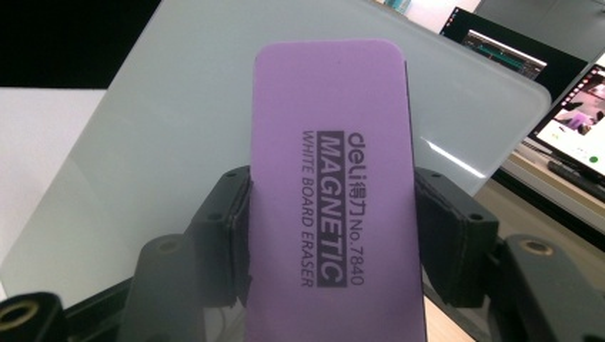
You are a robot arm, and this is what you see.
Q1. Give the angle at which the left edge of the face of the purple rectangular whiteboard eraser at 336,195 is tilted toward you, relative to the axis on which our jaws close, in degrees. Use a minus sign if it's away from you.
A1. -6

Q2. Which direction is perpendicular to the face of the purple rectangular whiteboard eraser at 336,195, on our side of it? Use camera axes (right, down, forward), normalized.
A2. [-0.09, -0.15, -0.98]

